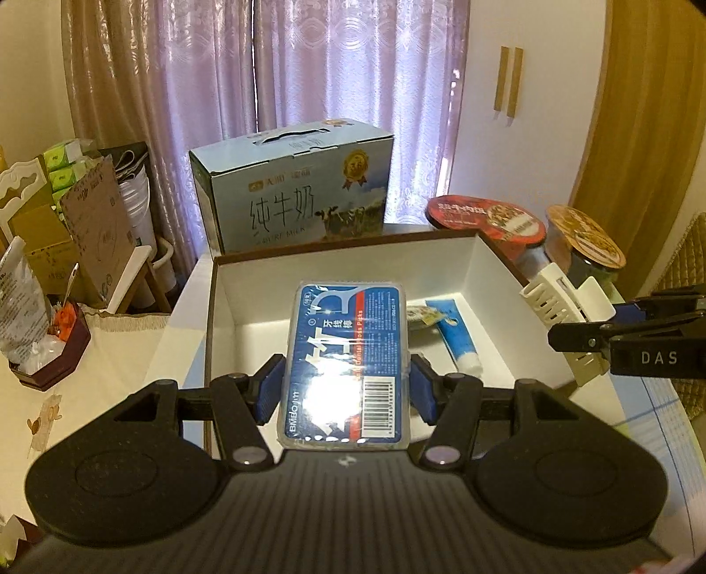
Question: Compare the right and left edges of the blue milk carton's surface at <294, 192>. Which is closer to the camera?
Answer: left

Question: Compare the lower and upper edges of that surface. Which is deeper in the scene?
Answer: lower

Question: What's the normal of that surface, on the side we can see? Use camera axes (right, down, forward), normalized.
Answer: (0.60, 0.56, -0.57)

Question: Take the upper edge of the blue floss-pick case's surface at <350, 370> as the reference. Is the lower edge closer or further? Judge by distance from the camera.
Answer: closer

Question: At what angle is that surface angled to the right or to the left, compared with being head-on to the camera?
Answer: left by 4°

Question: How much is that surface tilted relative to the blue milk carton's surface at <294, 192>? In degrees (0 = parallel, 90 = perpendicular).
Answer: 84°

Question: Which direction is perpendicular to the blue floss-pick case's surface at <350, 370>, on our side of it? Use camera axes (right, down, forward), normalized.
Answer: (-0.06, -0.58, -0.81)

